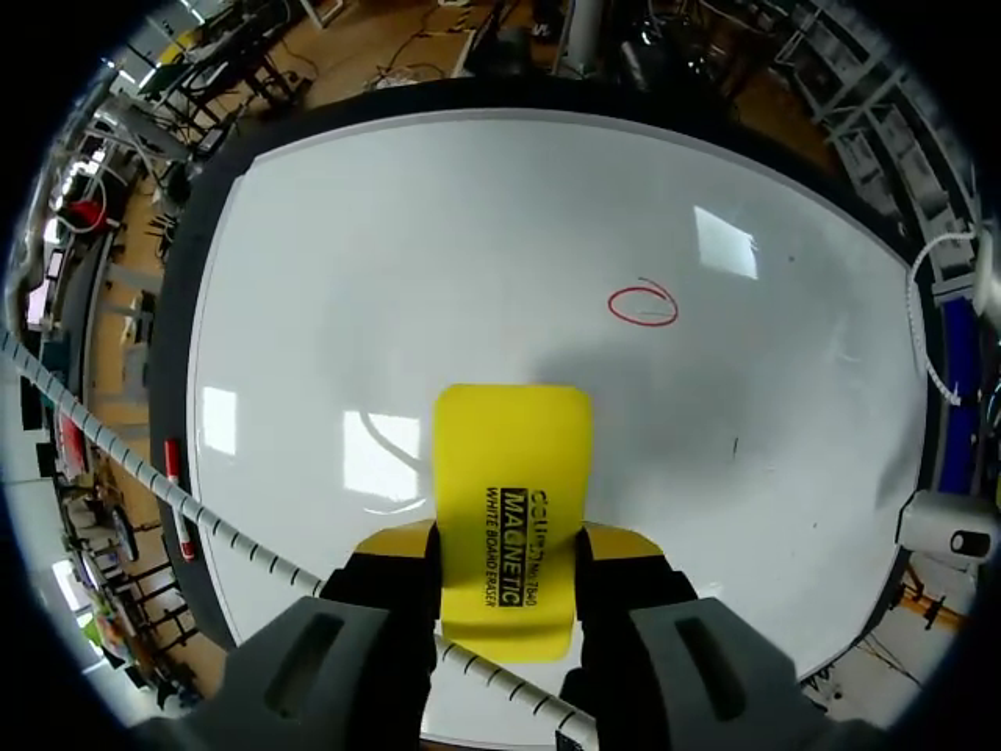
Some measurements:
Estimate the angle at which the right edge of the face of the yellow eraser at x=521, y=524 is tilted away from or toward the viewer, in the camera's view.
Away by 3°

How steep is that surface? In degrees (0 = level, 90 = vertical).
5°

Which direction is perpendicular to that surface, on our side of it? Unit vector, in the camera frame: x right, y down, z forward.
(-0.01, -0.09, -1.00)

